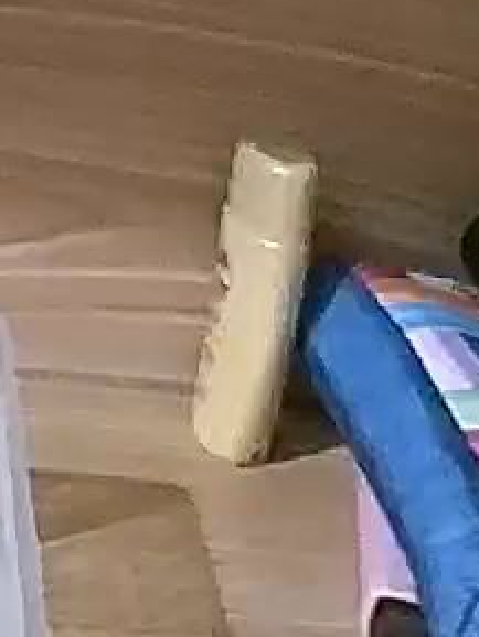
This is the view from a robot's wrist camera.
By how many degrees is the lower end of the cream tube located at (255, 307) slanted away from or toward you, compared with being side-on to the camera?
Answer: Away from me by 22 deg
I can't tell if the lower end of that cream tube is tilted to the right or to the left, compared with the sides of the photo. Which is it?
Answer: To the left
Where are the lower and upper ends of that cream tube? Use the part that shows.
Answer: (224, 464) and (280, 149)
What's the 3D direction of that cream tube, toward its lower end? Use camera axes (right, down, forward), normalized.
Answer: [-0.19, 0.91, 0.37]
